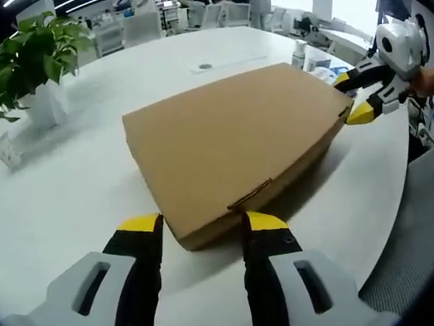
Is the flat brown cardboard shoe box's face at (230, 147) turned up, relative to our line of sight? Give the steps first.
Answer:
Normal (right, down, forward): [0.01, -0.58, -0.81]
Result: yes
